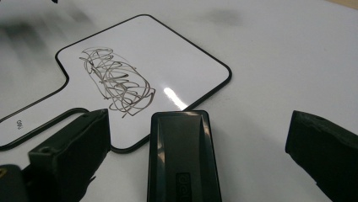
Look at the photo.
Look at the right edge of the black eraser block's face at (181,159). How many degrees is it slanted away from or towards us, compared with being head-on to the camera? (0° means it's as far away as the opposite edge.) 2 deg towards us.
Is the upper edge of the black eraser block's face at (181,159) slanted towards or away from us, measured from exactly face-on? Away from us.
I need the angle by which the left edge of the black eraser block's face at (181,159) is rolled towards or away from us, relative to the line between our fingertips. 3 deg away from us.
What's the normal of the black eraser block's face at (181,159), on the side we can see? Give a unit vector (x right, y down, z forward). x=-0.04, y=-0.58, z=-0.81
